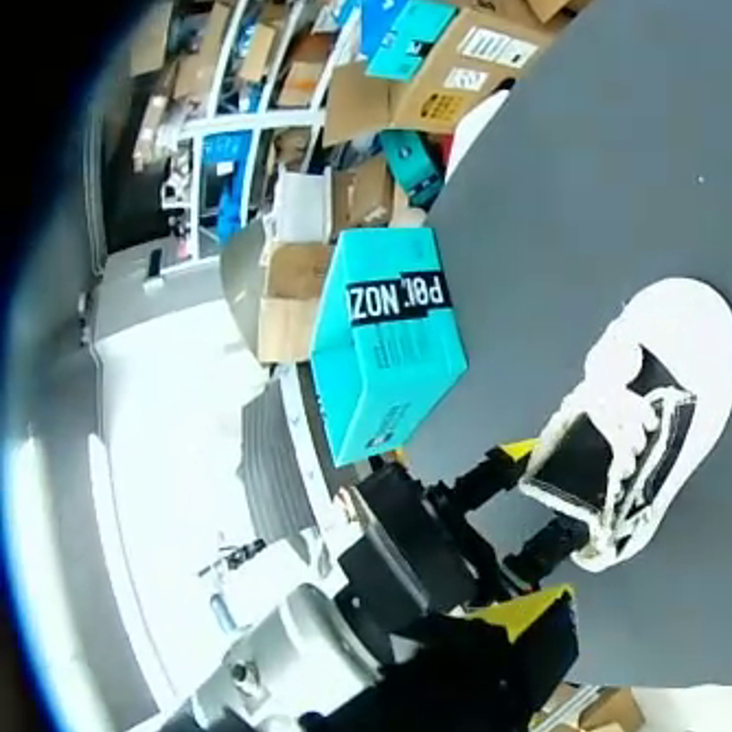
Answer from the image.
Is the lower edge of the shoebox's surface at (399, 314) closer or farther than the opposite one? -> Closer.
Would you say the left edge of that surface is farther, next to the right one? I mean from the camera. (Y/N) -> N
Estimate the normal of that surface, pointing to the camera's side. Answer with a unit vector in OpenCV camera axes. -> x=0.21, y=-0.41, z=-0.89
